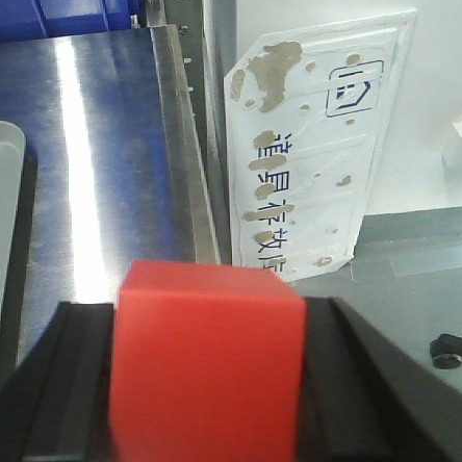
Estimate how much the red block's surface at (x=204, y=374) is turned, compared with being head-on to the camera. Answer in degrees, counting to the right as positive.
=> 6
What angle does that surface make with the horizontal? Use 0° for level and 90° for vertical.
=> 50 deg.
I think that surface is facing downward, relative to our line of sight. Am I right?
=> Yes.
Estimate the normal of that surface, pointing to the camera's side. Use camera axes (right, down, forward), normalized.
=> [0.14, 0.18, -0.97]
